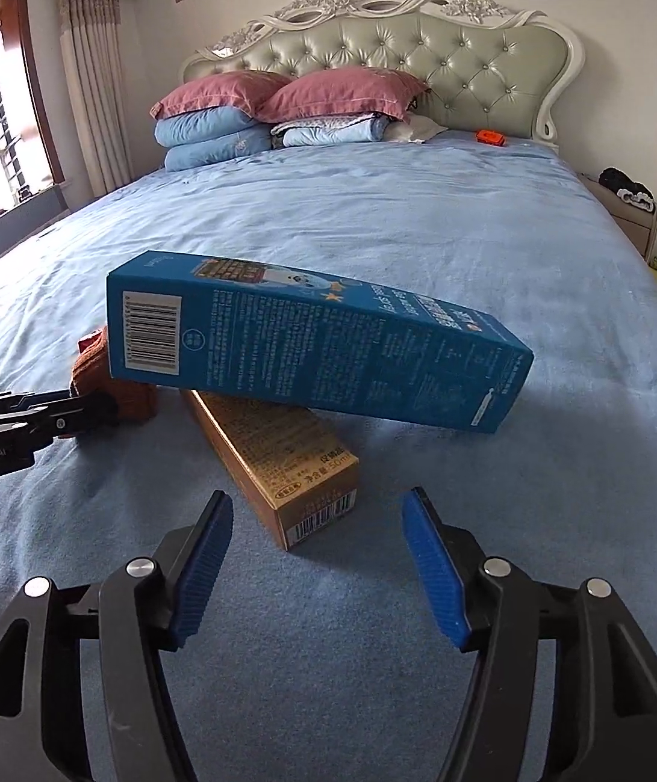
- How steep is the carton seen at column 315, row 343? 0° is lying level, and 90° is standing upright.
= 21°
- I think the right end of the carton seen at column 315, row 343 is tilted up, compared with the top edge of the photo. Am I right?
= no
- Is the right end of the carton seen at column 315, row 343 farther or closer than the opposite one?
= farther
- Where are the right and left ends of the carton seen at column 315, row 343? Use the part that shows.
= column 526, row 391 and column 101, row 311
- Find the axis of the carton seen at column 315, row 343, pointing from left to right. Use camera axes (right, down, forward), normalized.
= x=0.97, y=0.17, z=0.19
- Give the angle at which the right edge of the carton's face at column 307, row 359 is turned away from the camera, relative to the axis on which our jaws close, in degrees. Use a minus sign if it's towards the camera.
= 3
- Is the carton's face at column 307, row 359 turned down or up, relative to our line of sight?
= down
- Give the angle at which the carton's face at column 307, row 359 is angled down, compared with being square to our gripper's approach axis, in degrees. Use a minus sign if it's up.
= 17
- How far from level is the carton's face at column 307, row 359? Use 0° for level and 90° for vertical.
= 77°
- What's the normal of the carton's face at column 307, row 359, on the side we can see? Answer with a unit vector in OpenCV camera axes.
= x=0.09, y=0.50, z=-0.86
